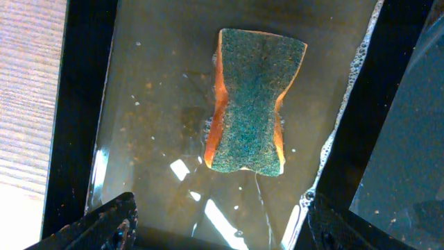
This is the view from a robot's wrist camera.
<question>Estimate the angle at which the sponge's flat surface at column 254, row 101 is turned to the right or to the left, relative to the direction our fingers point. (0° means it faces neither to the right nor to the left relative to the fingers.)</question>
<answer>2° to the left.</answer>
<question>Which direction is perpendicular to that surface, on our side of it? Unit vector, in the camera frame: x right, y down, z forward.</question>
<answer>(-0.04, 0.18, -0.98)</answer>
